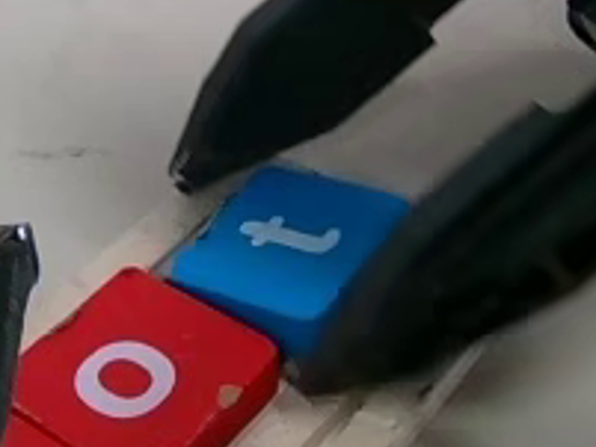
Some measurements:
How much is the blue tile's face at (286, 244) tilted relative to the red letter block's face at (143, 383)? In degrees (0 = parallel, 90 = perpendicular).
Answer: 7 deg
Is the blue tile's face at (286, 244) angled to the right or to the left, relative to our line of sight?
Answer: to the left
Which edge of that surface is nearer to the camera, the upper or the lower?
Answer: the lower edge
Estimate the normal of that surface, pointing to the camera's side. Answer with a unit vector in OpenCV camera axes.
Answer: [-0.12, -0.76, -0.64]
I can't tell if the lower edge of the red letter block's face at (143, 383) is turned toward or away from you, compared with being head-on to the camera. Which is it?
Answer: toward me
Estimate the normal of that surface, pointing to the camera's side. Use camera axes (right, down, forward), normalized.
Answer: [-0.02, -0.74, -0.67]
